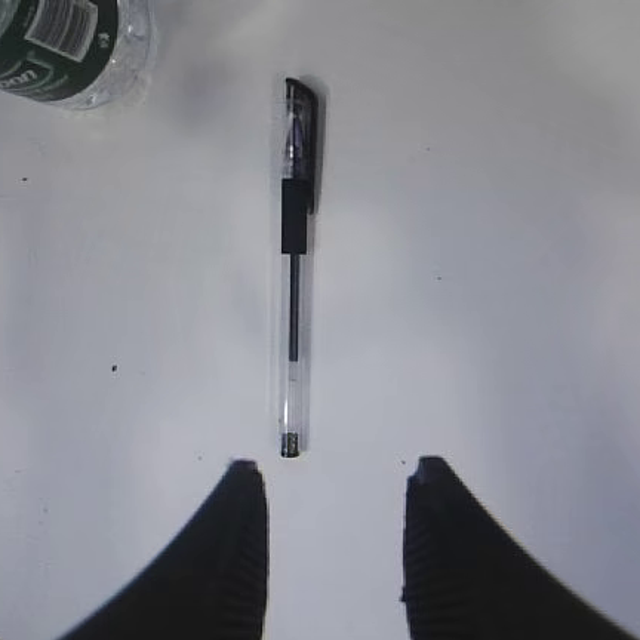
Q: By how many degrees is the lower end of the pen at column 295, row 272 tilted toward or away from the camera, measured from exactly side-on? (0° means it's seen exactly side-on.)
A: away by 6 degrees
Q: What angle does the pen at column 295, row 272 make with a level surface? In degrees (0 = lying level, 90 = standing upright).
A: 3 degrees
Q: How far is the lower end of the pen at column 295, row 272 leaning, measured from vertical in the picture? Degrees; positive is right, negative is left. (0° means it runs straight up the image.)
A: -1
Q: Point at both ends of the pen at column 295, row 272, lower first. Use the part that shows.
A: column 290, row 457 and column 299, row 79
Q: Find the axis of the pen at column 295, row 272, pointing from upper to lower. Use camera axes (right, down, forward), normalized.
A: (-0.03, 0.99, 0.16)
